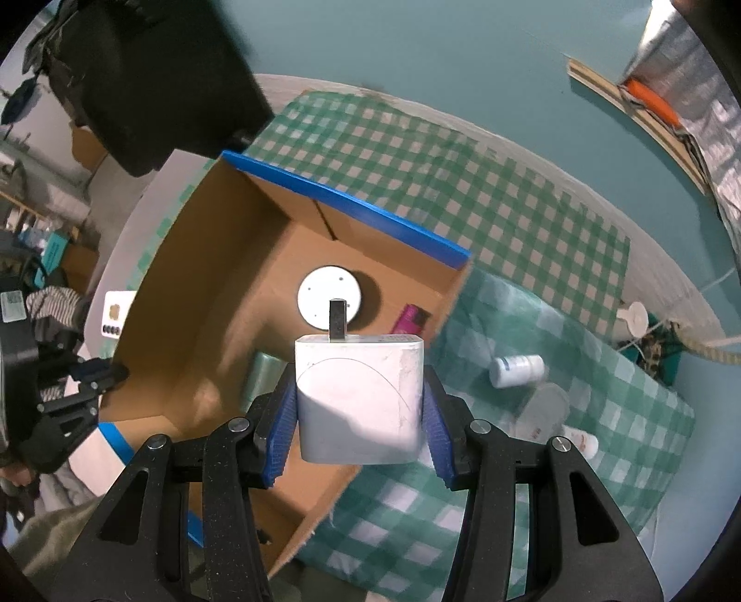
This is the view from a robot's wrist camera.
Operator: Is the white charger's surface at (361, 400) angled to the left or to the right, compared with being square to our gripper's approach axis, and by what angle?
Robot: 0°
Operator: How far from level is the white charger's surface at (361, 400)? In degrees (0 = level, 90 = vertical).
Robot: 13°
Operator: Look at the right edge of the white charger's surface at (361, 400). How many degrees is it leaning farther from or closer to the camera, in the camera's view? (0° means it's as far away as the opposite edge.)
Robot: 1° farther from the camera
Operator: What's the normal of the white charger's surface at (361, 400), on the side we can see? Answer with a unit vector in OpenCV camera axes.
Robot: x=0.04, y=-0.01, z=-1.00
